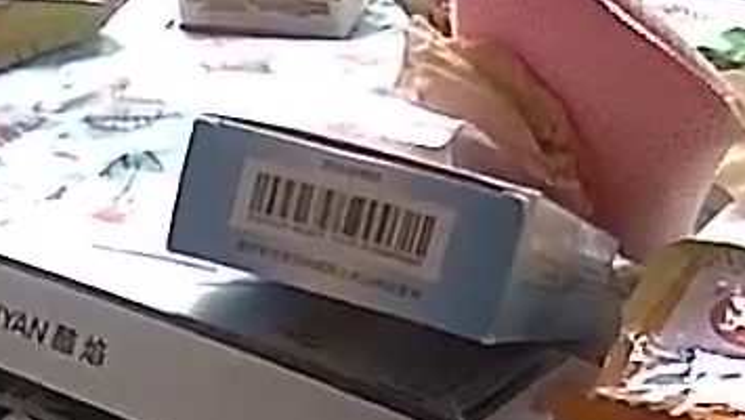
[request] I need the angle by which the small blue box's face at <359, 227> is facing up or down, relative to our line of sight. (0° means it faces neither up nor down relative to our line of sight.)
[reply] up by 3 degrees
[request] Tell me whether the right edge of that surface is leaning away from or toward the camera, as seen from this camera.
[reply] toward the camera
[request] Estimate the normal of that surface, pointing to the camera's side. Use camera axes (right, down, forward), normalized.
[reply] (-0.29, -0.06, -0.95)
